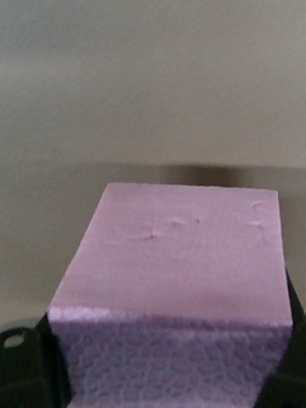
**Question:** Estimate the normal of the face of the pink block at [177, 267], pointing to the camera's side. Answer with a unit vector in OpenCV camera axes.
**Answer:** (-0.05, -0.86, -0.52)

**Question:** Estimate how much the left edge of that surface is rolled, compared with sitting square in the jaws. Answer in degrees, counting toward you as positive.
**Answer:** 1

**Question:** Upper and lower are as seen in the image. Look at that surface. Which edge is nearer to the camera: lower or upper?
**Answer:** The lower edge

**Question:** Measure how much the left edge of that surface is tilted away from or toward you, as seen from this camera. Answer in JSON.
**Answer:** {"direction": "away", "degrees": 3}

